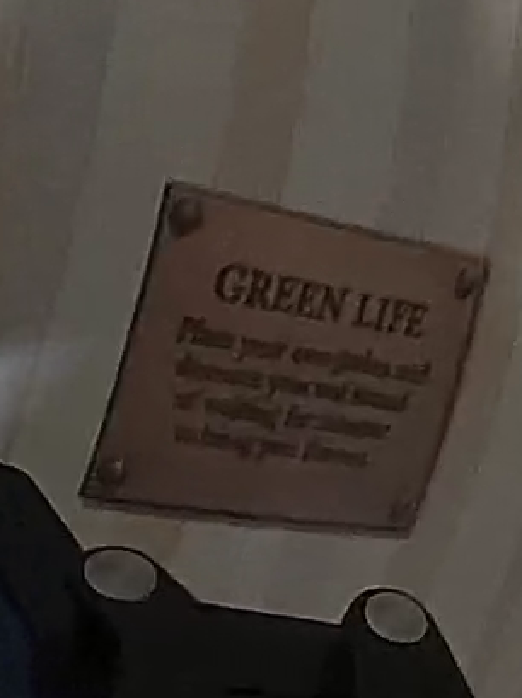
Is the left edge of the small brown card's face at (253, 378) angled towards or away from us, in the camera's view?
Towards

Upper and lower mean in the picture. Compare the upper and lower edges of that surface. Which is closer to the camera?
Upper

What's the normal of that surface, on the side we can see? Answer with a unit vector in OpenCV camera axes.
x=0.52, y=0.23, z=-0.83

